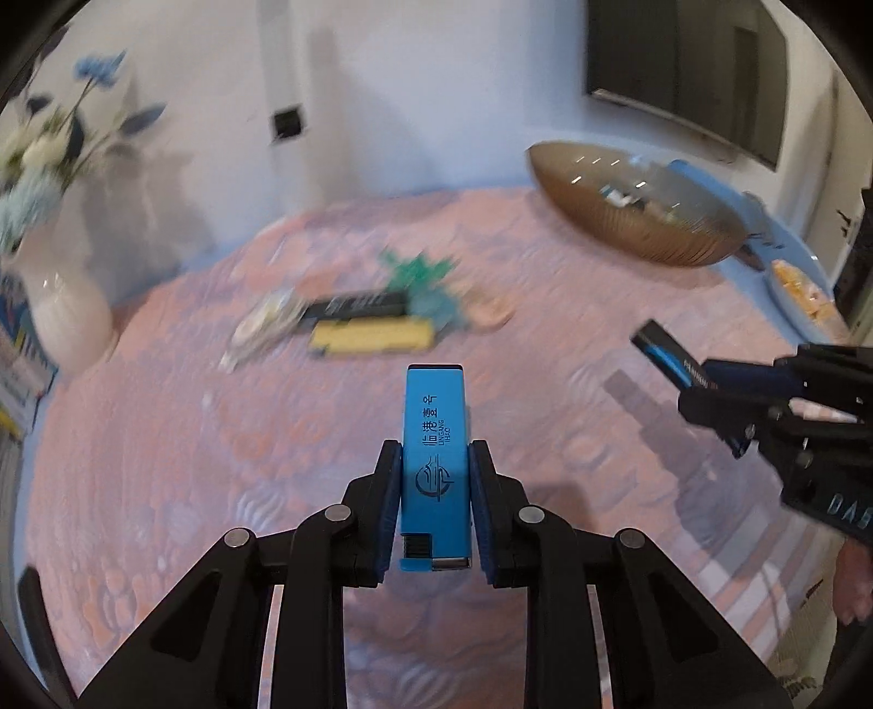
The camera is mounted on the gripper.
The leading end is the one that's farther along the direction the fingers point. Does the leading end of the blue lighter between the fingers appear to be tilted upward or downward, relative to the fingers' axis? Upward
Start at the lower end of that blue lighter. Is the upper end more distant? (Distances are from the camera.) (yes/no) Yes
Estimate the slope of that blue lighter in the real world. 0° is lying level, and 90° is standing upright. 3 degrees
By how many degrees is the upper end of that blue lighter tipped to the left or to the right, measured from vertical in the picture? To the right by 1 degree
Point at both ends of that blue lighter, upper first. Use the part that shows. (439, 364) and (434, 572)
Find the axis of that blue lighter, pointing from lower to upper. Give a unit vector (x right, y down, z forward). x=0.02, y=-0.78, z=0.62
